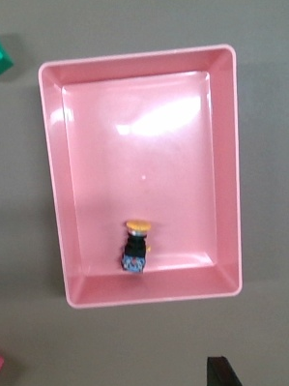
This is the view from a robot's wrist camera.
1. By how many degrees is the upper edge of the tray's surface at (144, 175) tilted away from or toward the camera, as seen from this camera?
5 deg toward
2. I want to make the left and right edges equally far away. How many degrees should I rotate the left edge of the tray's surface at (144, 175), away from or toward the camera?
Turn it 2 deg away from the camera
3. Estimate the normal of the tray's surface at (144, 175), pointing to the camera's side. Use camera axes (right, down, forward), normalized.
x=0.03, y=0.14, z=-0.99
